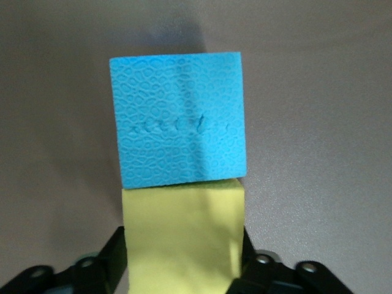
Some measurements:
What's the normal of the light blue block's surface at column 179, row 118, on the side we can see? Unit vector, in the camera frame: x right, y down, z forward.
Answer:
x=0.04, y=0.10, z=-0.99
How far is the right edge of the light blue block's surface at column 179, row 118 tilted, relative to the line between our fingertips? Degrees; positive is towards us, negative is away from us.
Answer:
-2
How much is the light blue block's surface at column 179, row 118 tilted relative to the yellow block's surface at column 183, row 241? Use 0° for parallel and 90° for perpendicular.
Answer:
0°
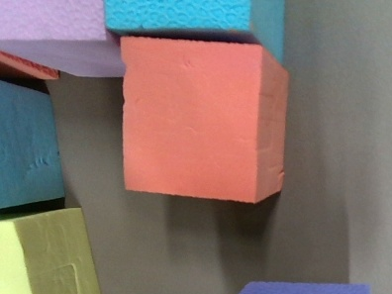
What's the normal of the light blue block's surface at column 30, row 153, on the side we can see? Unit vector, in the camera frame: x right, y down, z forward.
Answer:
x=0.98, y=-0.05, z=-0.19
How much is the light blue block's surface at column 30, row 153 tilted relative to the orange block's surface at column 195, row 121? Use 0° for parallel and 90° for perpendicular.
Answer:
78°
